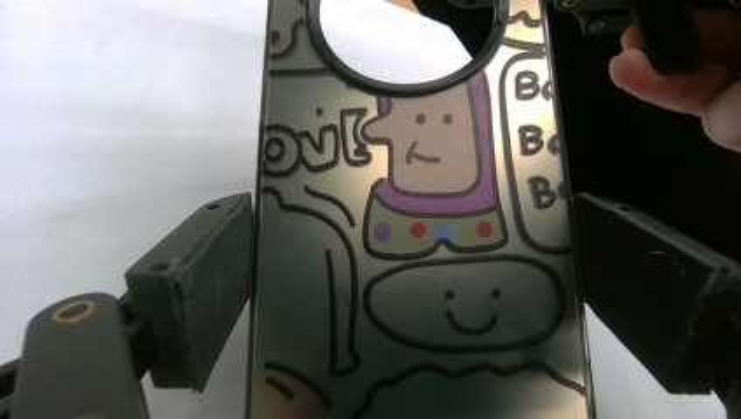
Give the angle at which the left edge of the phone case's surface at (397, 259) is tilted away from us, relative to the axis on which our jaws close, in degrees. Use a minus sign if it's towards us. 2
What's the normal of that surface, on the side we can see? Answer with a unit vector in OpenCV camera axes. x=-0.04, y=-0.15, z=-0.99
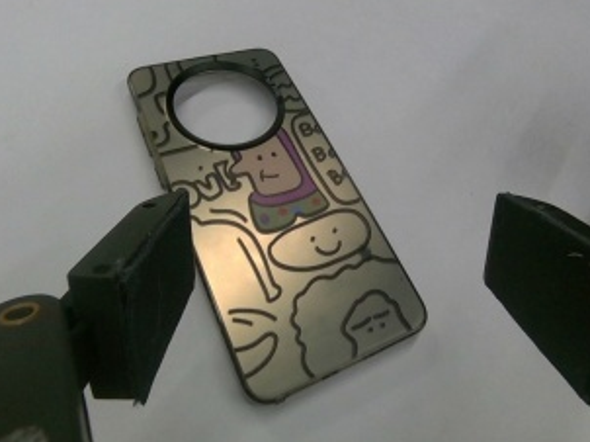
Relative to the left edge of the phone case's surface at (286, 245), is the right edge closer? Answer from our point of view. nope
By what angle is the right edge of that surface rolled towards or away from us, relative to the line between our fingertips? 10 deg away from us
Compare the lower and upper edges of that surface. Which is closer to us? the lower edge
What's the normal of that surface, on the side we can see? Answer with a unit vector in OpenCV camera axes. x=0.17, y=-0.47, z=-0.86
